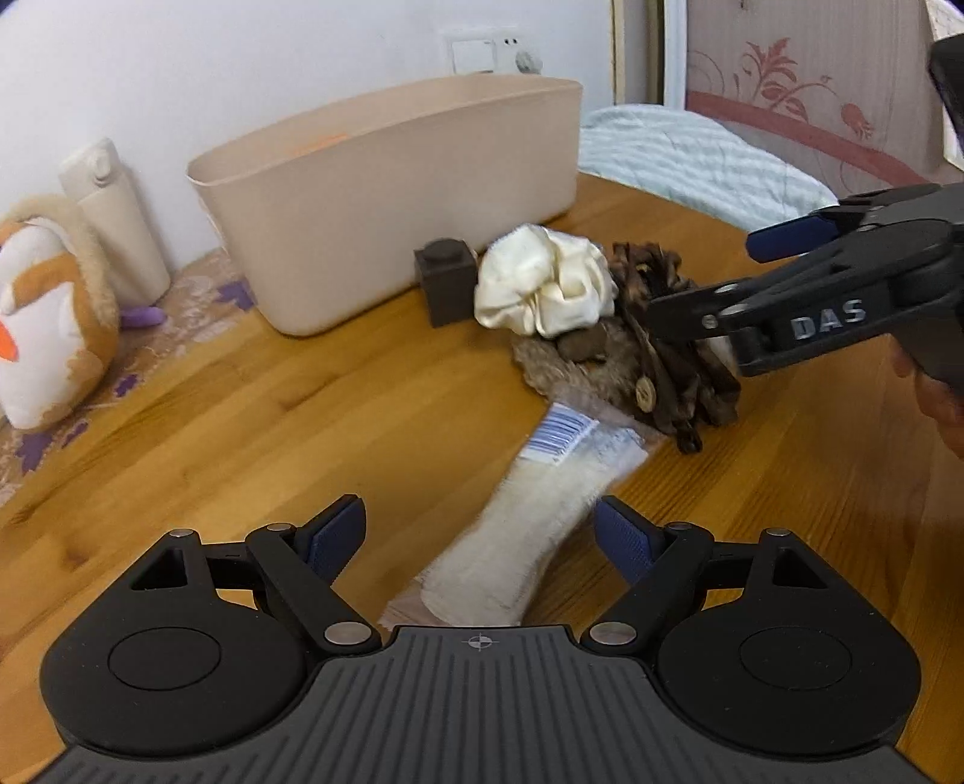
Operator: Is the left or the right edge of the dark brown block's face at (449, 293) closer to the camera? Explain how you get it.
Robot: Normal (right, down, forward): (0.23, 0.70, -0.68)
Result: the left edge
